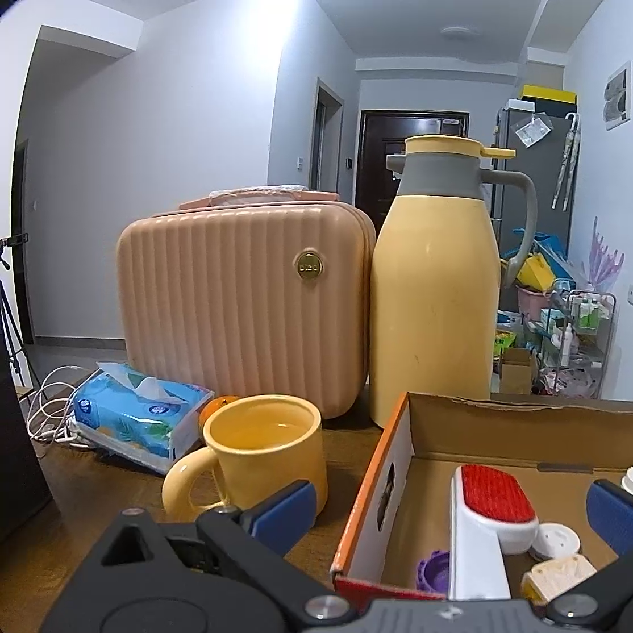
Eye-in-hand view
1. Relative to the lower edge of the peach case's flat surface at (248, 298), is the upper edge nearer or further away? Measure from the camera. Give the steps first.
Normal (right, down, forward): [-0.26, 0.23, -0.94]
Result: nearer
